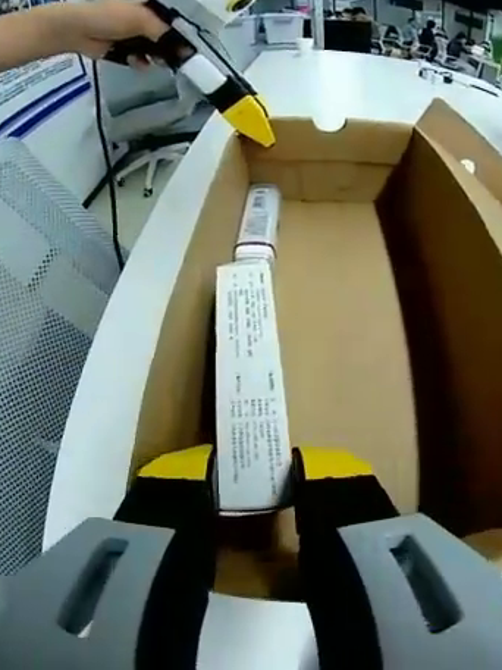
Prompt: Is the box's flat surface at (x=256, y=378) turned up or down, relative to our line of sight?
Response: Up

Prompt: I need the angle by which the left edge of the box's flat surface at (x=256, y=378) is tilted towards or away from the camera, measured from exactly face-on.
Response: Away by 4°

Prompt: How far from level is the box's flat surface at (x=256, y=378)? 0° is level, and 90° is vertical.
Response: 3°

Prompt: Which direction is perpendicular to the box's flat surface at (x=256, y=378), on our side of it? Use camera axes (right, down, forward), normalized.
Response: (-0.08, -0.48, -0.88)

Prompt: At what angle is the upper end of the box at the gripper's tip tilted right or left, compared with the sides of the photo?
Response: Left by 5°

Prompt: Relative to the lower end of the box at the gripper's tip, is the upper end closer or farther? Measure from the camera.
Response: Farther

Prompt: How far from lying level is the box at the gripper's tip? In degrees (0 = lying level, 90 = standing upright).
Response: 3°

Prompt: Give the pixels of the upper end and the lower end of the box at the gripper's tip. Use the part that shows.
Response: (x=241, y=261) and (x=262, y=512)

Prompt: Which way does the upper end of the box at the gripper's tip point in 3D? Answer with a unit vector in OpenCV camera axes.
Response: (-0.07, -0.87, 0.48)

